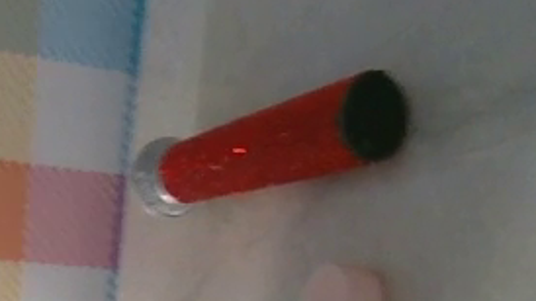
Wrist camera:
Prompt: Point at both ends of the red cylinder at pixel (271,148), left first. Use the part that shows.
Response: (145,182) and (408,111)

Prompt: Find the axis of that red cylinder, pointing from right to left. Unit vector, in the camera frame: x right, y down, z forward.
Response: [-0.57, 0.13, 0.81]

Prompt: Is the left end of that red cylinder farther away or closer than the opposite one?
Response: farther away

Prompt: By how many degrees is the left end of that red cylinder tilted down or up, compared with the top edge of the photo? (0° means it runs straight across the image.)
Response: 15° down

